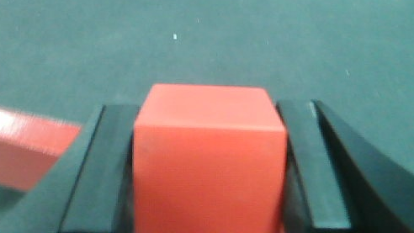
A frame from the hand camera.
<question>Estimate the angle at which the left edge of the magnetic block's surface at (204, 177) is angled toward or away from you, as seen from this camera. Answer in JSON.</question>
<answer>{"direction": "toward", "degrees": 1}</answer>
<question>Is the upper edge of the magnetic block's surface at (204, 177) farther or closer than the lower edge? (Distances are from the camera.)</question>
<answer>closer</answer>
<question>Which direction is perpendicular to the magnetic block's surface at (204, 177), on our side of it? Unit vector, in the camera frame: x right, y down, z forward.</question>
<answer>(0.02, 0.41, -0.91)</answer>
